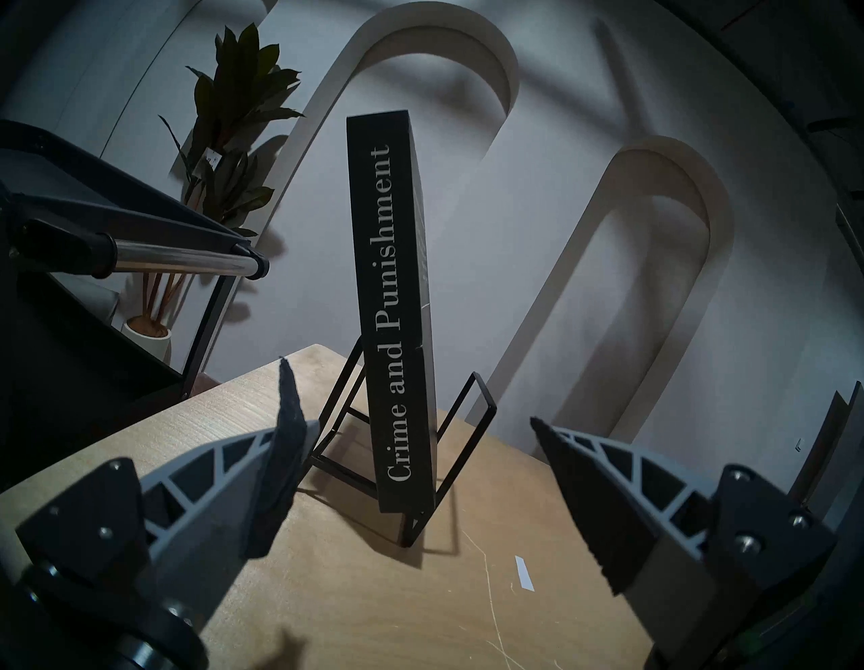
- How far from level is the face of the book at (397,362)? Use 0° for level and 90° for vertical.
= 89°
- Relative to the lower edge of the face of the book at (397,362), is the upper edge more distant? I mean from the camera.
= No
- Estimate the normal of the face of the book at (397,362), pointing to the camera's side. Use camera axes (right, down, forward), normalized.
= [-0.02, 0.14, -0.99]
